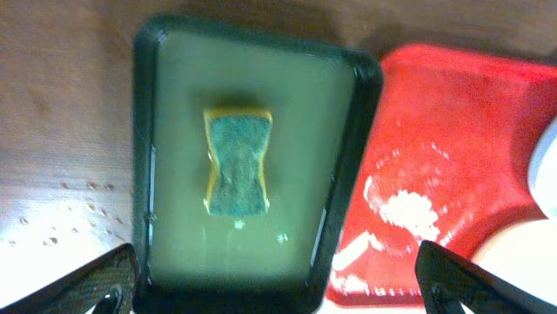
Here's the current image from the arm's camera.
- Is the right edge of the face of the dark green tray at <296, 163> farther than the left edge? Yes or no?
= Yes.
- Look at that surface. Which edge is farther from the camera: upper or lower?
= The lower edge.
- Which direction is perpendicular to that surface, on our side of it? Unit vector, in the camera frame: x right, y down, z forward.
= x=0.16, y=0.32, z=-0.93
